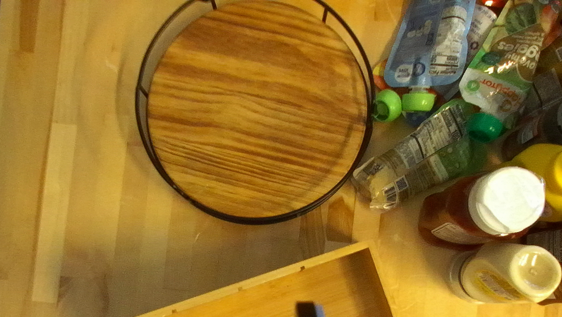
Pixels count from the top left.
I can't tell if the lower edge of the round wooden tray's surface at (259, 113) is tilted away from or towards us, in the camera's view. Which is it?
Towards us.
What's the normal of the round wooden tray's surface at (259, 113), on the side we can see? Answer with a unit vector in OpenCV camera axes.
(0.02, -0.24, -0.97)
